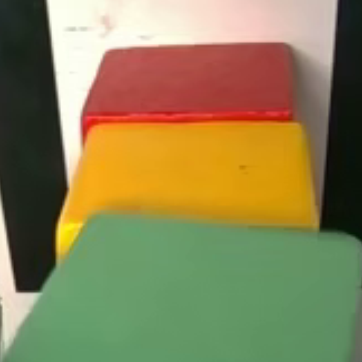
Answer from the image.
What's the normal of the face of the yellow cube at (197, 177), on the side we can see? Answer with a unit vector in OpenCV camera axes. [0.00, -0.88, -0.48]
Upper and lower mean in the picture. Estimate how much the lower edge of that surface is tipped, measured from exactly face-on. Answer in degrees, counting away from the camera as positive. -62
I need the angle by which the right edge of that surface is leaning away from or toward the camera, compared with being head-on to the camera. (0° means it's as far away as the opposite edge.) Away from the camera by 1 deg
